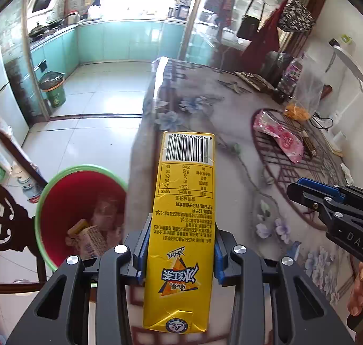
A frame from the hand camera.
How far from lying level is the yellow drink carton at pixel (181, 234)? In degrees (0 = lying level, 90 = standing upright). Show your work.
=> Ends: lower (176, 334); upper (185, 131)
Axis, upper to lower (right, down, forward): (-0.04, 0.90, -0.43)
Up: (0.21, -0.51, -0.84)
Result: 6 degrees
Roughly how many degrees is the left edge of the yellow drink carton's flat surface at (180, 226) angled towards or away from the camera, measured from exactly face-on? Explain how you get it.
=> Normal (right, down, forward): (0.04, -0.43, -0.90)
Result: 2 degrees towards
